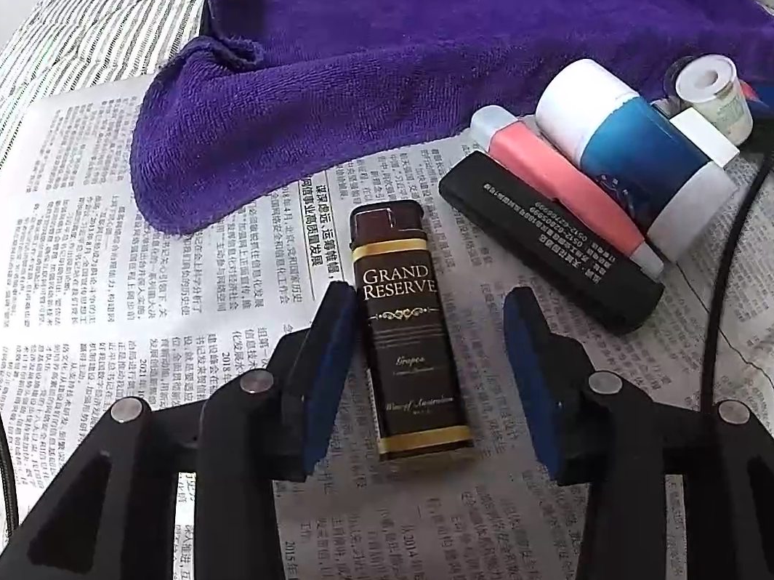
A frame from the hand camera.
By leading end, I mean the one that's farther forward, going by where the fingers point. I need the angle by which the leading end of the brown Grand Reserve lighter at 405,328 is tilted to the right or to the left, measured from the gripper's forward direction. Left by 11 degrees
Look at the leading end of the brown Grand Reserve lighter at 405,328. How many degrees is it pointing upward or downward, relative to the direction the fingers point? Up by 34 degrees
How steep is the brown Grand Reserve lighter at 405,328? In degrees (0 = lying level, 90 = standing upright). 4 degrees
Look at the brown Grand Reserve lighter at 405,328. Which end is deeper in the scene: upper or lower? Upper
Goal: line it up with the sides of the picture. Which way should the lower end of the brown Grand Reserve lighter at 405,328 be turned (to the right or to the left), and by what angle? Turn it left by 9 degrees
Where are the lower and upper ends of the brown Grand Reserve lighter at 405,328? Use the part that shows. 425,454 and 387,201
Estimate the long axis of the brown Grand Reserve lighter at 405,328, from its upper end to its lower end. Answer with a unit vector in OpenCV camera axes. x=0.11, y=0.88, z=-0.47
